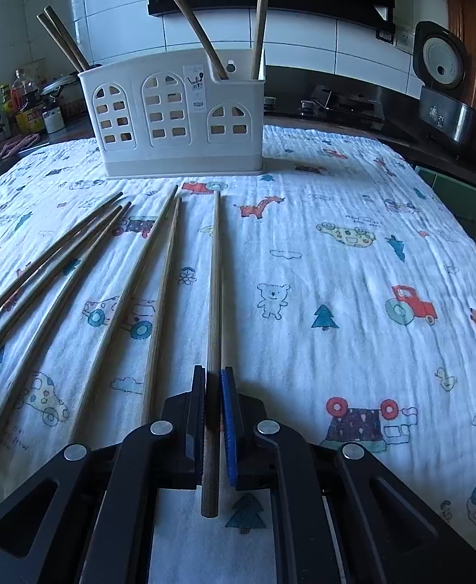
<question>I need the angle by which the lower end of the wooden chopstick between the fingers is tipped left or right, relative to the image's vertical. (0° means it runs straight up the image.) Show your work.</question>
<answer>Ends: lower (210, 517); upper (216, 191)
Result: Left by 1°.</answer>
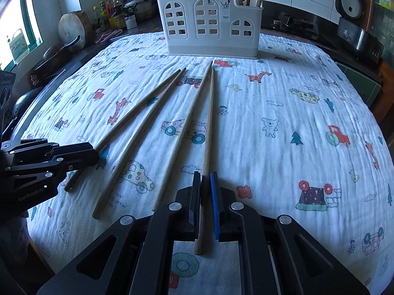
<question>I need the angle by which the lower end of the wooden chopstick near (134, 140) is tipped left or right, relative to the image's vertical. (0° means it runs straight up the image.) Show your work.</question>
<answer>Ends: lower (94, 218); upper (185, 68)
Result: Left by 31°.</answer>
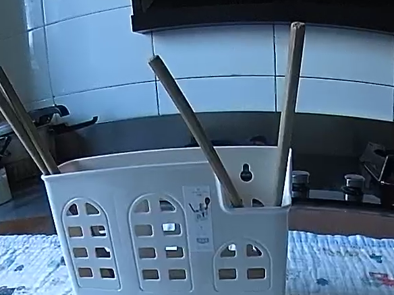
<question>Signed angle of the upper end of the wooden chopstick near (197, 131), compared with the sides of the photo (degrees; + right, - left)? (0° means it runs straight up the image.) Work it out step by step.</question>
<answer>Ends: upper (152, 57); lower (240, 207)
Result: -30</answer>
